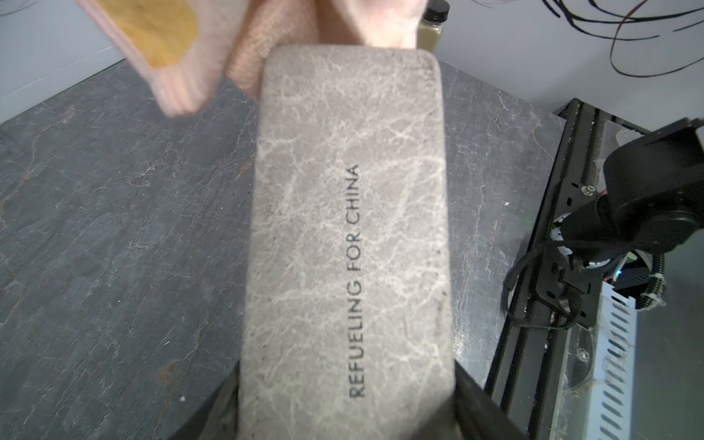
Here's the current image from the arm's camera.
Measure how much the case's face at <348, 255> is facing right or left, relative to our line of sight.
Right by 1 degree.

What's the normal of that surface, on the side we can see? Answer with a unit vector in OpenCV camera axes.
x=0.03, y=-0.20, z=-0.98

